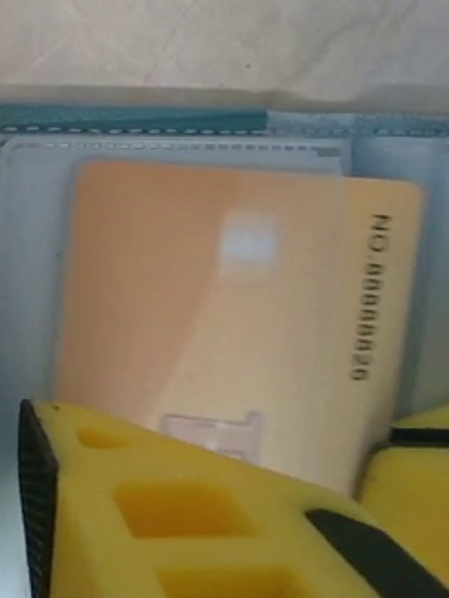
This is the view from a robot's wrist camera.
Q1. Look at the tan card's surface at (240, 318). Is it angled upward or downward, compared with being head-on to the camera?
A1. Downward

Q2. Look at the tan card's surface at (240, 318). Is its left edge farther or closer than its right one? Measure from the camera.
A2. Closer

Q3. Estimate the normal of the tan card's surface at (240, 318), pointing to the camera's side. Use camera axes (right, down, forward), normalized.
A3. (0.52, 0.26, -0.81)

